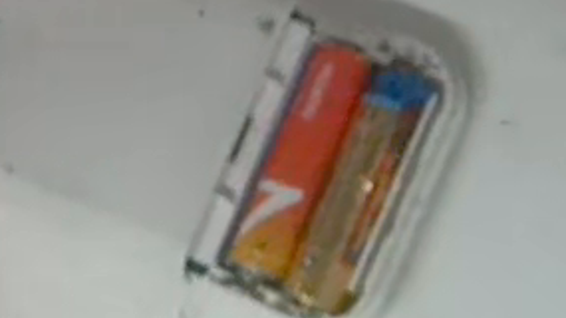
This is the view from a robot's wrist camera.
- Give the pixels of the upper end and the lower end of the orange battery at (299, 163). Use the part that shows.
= (346, 44) and (252, 280)
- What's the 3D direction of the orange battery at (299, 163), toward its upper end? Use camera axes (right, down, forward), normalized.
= (0.36, -0.93, 0.10)
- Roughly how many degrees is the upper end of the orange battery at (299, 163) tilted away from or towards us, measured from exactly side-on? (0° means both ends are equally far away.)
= away by 6°
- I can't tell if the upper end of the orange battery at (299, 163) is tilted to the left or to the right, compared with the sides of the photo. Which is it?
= right
